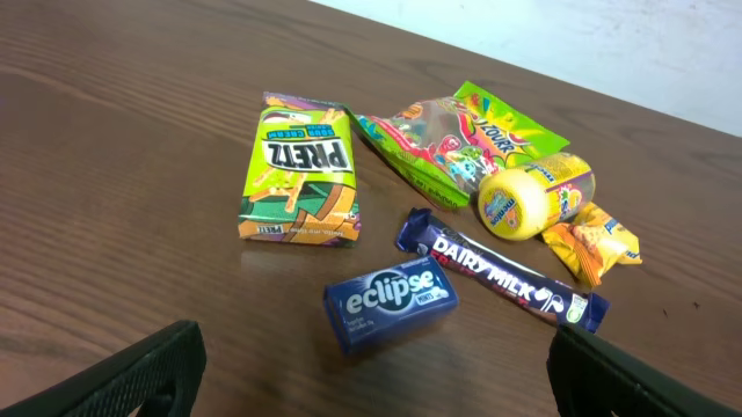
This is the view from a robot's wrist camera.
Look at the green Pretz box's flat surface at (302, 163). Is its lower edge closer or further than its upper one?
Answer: Closer.
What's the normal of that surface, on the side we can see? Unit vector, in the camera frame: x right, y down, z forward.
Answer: x=0.21, y=-0.65, z=-0.73
